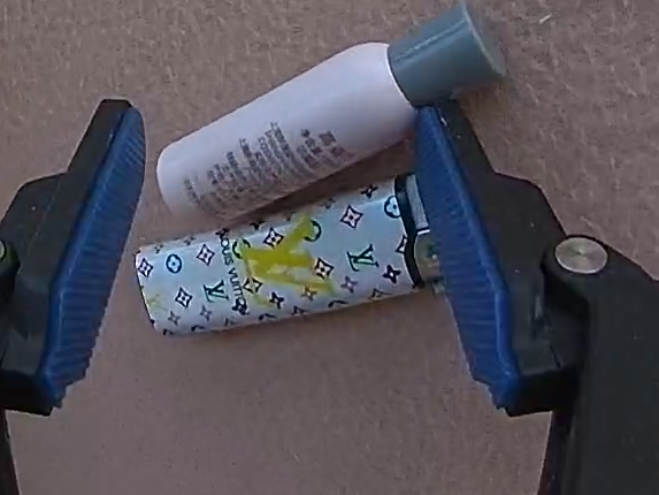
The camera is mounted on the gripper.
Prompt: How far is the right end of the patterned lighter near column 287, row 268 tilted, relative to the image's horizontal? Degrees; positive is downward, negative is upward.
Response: -15

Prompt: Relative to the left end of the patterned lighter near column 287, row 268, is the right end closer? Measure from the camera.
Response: Yes.

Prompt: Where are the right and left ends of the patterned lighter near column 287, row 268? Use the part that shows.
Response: column 429, row 225 and column 142, row 302

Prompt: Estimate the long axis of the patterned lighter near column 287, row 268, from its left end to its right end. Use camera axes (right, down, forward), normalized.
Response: x=0.84, y=-0.26, z=-0.47

